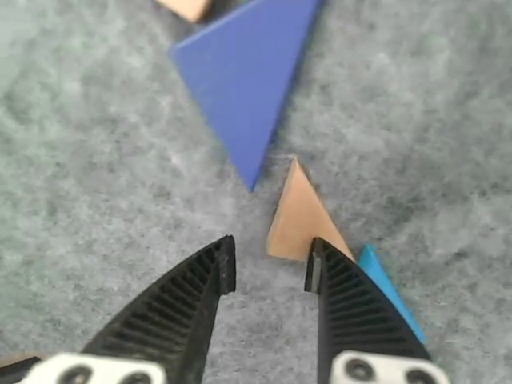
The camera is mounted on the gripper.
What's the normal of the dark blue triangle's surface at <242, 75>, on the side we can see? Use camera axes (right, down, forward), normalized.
[0.05, 0.41, -0.91]
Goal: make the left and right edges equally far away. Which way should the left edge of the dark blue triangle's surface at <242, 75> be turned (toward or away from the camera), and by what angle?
turn it away from the camera by 1°
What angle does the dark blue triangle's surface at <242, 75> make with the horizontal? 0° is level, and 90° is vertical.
2°
